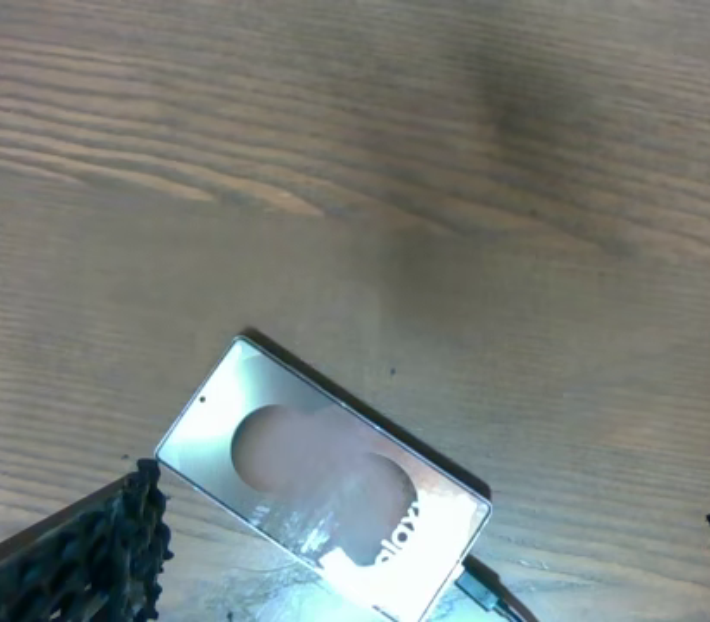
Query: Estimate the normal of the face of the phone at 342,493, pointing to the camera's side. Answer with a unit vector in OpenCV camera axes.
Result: x=-0.15, y=-0.10, z=-0.98
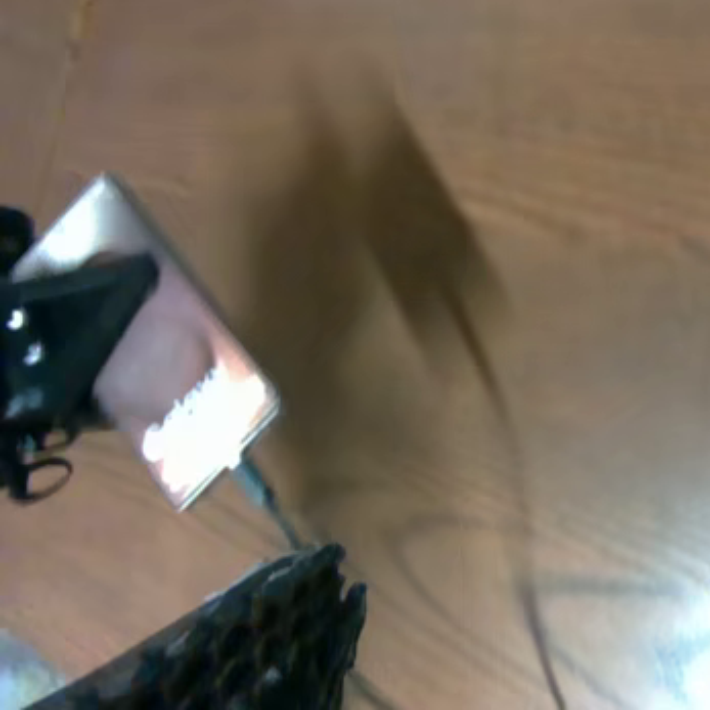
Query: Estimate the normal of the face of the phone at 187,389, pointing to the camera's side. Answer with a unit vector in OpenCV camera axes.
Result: x=-0.54, y=-0.04, z=-0.84
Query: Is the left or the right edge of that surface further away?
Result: The left edge
